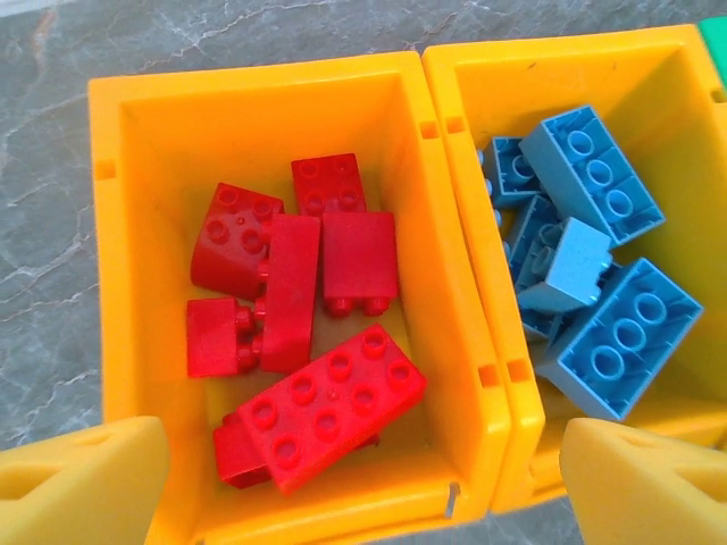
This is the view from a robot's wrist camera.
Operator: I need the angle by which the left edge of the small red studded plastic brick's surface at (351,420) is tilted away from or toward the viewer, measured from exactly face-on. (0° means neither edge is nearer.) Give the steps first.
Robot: Normal (right, down, forward): x=-0.01, y=-0.39, z=-0.92
Result: Away by 2°
